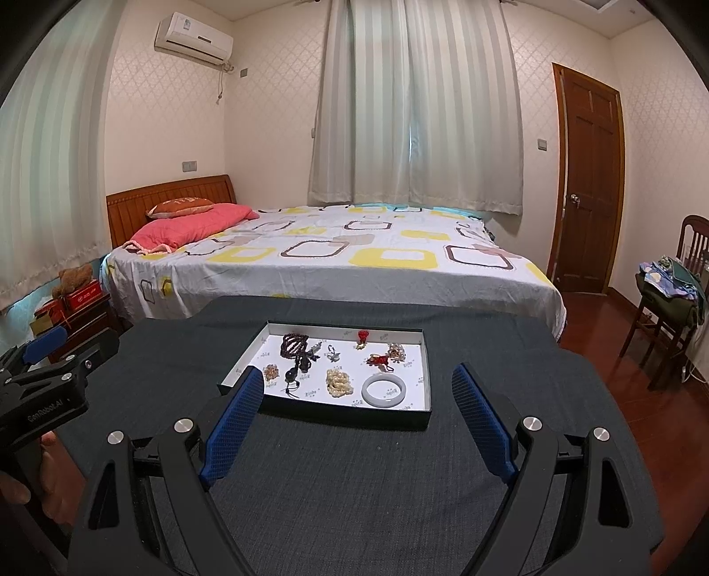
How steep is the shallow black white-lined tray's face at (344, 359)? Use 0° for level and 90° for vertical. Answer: 1 deg
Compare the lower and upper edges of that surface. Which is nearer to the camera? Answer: lower
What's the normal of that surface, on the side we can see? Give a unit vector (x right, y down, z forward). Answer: x=-0.03, y=-0.91, z=-0.41
